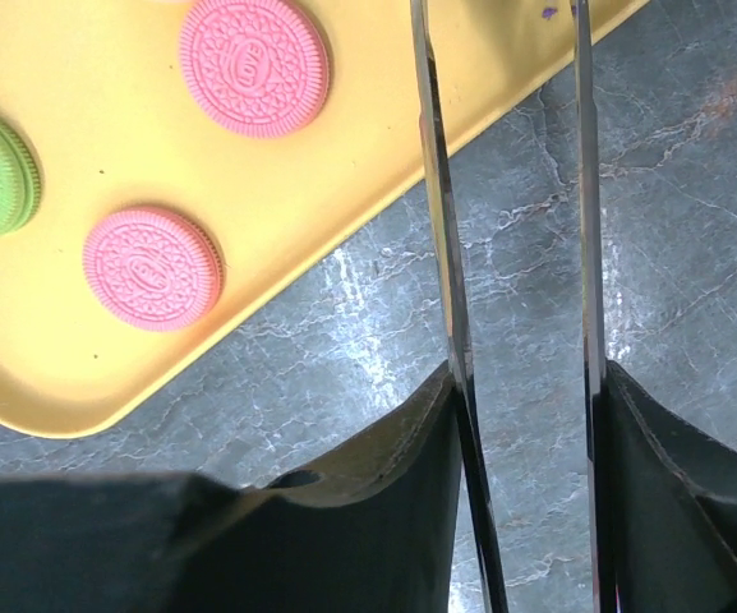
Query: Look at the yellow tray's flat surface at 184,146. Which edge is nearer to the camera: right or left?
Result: Right.
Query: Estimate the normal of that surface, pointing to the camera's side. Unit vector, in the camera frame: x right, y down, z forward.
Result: x=-0.25, y=0.31, z=-0.92
